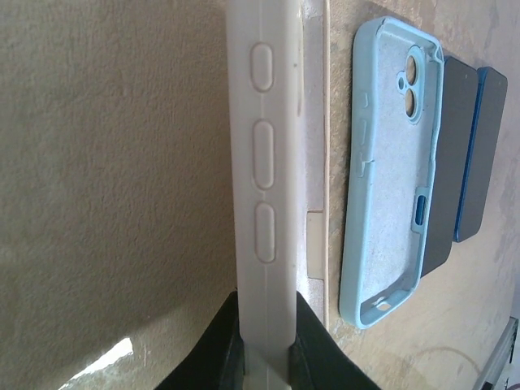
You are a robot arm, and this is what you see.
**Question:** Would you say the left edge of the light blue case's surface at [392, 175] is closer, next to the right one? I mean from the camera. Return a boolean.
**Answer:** True

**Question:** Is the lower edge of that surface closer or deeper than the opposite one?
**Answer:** Deeper

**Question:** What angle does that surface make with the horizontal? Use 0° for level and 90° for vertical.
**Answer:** 1°

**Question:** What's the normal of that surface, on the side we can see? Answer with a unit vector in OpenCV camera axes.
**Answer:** [0.69, 0.14, -0.71]

